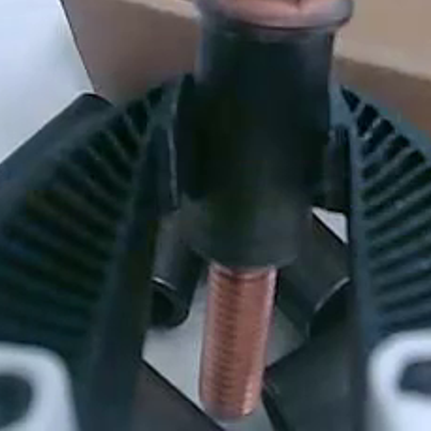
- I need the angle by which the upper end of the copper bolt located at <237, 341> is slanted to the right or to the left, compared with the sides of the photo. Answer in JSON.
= {"direction": "right", "degrees": 6}
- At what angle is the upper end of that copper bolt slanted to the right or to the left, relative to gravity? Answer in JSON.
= {"direction": "right", "degrees": 12}
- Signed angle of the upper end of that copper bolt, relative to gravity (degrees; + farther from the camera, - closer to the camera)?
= 5
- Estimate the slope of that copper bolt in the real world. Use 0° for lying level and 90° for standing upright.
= 77 degrees
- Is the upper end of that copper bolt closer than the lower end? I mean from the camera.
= yes
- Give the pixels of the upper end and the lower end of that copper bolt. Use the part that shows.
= <245, 266> and <227, 421>
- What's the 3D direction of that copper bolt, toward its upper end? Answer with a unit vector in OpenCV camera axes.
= (0.06, -0.73, -0.68)
